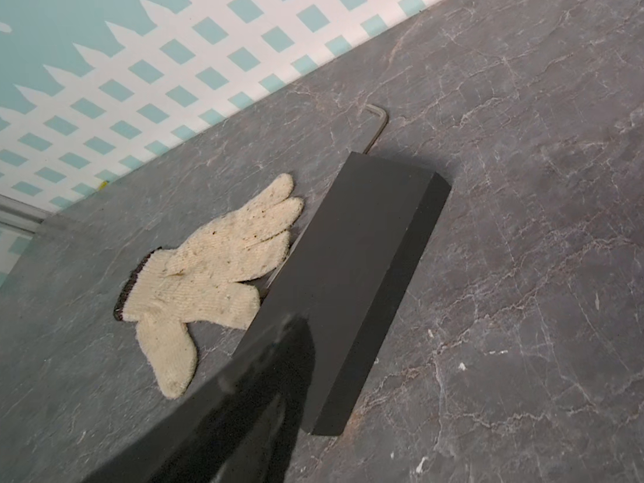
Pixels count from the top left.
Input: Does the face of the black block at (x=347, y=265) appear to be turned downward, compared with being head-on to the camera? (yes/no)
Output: No
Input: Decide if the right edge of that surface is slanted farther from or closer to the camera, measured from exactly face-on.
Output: Closer to the camera
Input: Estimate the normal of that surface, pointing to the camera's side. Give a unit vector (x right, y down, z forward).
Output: x=-0.71, y=-0.38, z=-0.60
